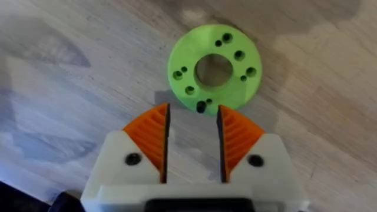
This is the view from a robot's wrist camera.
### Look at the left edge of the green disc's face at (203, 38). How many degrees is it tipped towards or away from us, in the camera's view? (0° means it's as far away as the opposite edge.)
2° away

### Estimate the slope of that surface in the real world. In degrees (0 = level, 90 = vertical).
1°

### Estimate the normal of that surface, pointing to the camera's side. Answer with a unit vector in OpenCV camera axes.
(-0.10, 0.40, -0.91)

